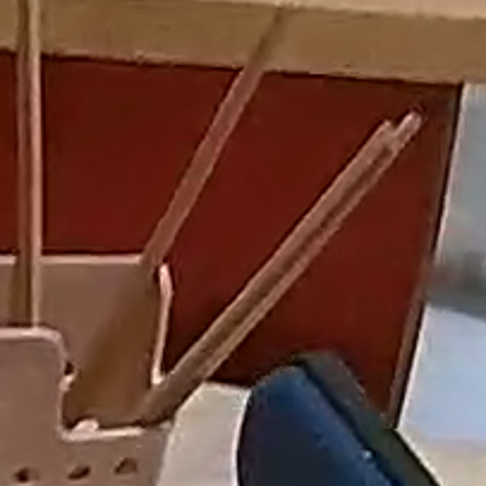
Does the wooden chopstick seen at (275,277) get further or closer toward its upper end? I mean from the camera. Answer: Closer.
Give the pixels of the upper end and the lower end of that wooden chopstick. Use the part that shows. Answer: (413,112) and (131,436)
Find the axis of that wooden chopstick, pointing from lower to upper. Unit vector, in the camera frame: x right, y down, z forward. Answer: x=0.56, y=-0.66, z=-0.50
